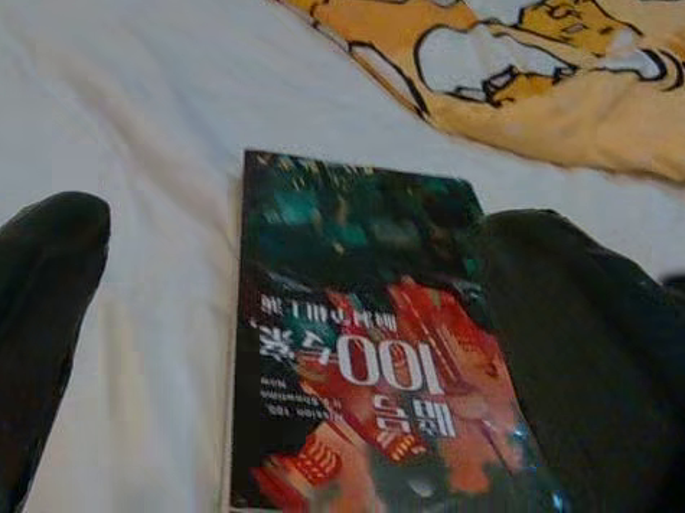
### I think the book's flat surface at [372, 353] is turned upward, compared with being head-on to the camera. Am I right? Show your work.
Normal (right, down, forward): [0.24, -0.68, -0.69]
Result: yes

